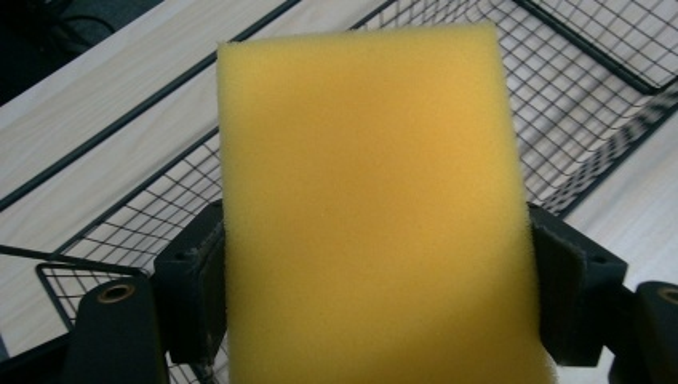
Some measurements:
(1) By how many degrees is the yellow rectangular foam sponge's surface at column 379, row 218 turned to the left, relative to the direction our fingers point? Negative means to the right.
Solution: -2
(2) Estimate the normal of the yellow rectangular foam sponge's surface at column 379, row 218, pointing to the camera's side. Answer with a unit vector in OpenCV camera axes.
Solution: (0.02, -0.10, -0.99)
